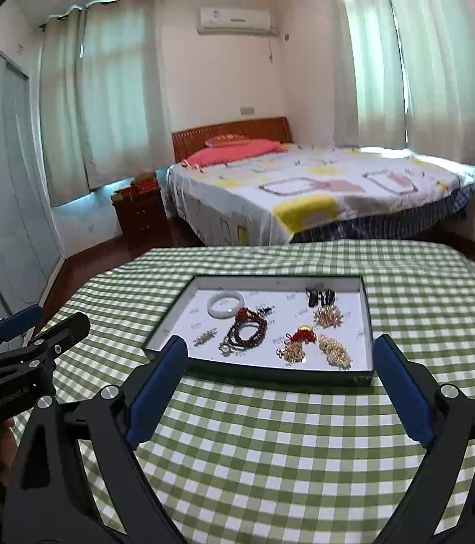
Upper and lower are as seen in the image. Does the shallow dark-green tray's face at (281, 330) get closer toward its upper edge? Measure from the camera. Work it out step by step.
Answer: Normal (right, down, forward): [-0.19, -0.84, -0.51]
Result: no
